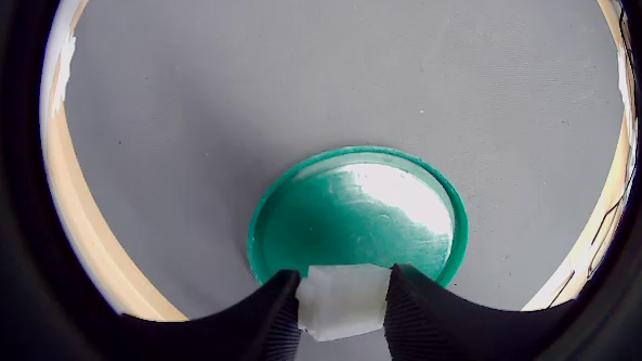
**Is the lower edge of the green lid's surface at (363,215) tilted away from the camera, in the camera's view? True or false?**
True.

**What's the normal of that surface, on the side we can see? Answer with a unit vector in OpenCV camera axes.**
[-0.04, 0.18, -0.98]

